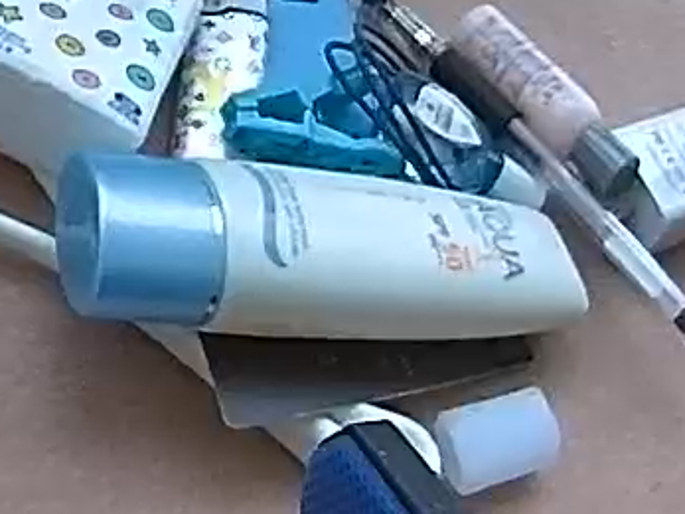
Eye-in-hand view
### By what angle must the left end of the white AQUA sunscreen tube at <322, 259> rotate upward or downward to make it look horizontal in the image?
Turn it 6 degrees downward.

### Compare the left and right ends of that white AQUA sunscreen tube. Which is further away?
The right end.

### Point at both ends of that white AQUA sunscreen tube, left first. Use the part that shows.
<52, 229> and <589, 283>

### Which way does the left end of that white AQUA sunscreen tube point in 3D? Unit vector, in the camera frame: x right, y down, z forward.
[-0.86, -0.10, -0.50]

